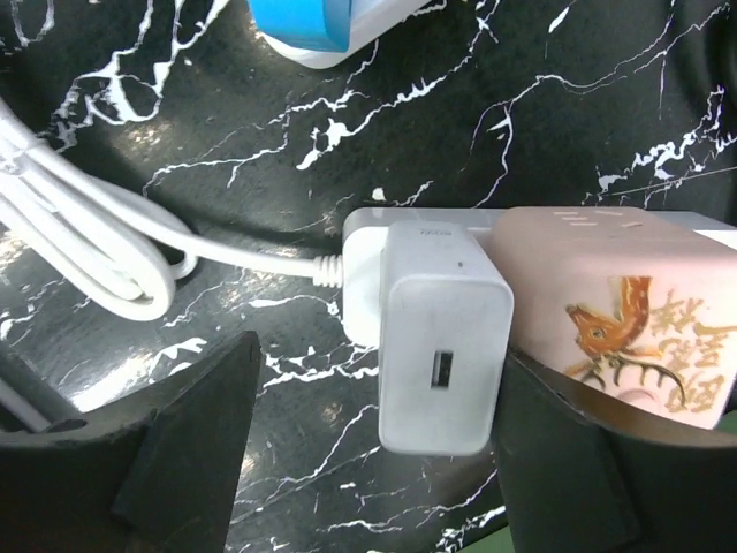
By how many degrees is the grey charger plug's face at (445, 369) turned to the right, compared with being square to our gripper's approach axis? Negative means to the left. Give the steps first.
Normal (right, down, forward): [0.00, 0.33, -0.94]
Fingers: [0.00, -0.76, 0.65]
Result: 1
